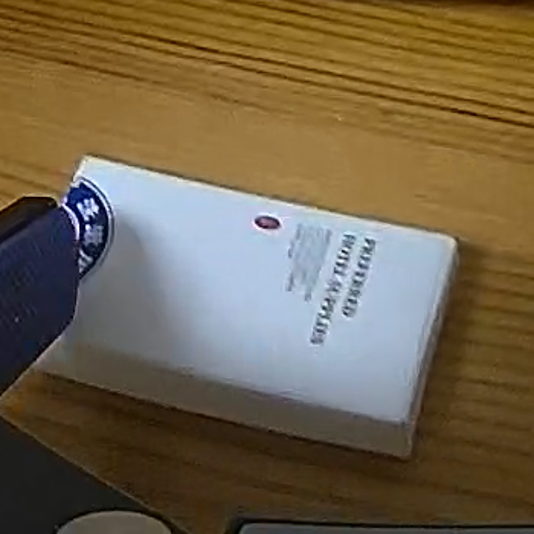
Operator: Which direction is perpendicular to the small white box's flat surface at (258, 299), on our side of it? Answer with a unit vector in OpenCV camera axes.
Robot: [-0.13, -0.48, -0.87]
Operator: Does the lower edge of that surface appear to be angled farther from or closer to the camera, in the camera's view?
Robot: closer
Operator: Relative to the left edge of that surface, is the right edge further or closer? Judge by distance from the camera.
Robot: closer
